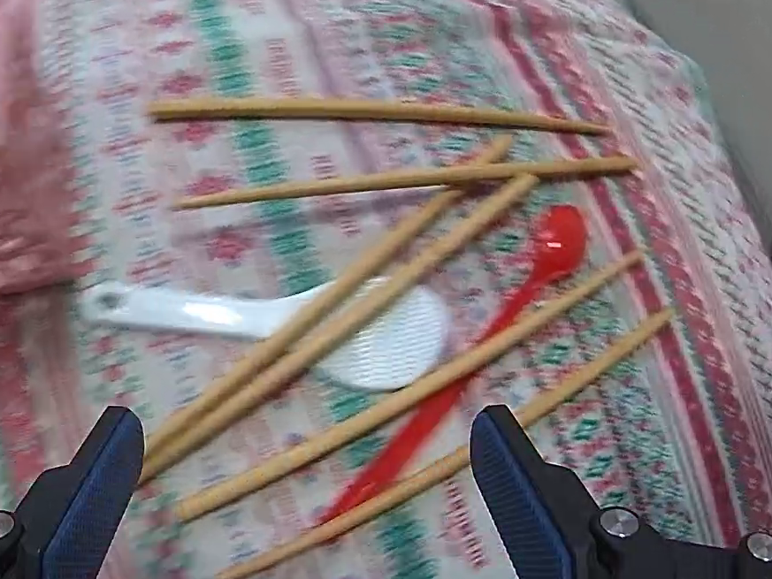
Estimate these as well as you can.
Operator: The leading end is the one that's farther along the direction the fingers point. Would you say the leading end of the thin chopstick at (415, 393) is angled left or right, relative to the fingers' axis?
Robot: right
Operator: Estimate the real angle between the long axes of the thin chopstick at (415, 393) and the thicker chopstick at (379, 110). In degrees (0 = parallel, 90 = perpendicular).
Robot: 23 degrees
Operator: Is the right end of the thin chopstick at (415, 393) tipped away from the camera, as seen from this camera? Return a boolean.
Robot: true
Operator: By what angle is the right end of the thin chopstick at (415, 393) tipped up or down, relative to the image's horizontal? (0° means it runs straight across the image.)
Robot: 30 degrees up
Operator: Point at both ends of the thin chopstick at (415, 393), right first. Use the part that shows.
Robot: (639, 250) and (177, 514)
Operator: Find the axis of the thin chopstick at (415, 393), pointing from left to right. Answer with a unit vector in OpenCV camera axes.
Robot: (0.84, -0.41, 0.36)
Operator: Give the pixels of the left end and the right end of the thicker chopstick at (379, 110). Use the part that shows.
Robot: (147, 111) and (608, 131)
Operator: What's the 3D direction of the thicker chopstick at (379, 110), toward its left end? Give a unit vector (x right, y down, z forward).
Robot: (-0.96, 0.03, -0.28)
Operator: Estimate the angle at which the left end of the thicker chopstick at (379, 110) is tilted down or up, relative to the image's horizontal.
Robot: 2 degrees up
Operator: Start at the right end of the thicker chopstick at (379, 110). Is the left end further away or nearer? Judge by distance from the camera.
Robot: nearer
